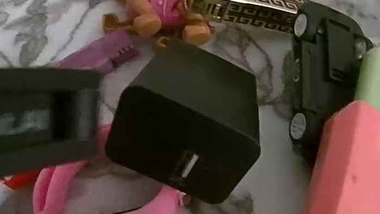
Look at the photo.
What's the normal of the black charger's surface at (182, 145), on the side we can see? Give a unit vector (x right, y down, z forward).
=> (-0.16, 0.46, -0.88)
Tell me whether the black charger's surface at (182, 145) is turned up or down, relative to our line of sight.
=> down
